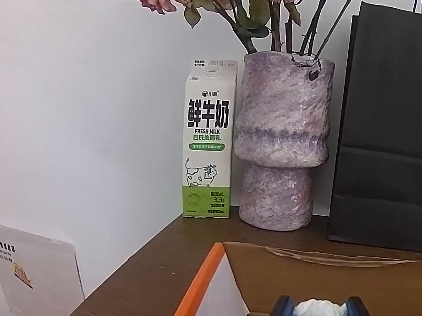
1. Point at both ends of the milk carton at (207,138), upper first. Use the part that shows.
(214,59) and (204,217)
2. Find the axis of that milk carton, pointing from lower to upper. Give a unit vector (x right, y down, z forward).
(0.04, -0.98, -0.17)
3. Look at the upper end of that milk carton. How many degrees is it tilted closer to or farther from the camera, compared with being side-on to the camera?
7 degrees closer to the camera
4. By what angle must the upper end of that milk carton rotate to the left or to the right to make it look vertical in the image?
Turn it 4 degrees to the left
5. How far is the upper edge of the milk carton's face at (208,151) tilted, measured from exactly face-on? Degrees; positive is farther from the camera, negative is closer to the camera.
-9
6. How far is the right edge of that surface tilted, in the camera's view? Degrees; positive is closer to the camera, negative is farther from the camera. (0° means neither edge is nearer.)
6
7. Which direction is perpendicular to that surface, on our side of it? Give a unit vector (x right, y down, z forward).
(-0.10, 0.17, -0.98)
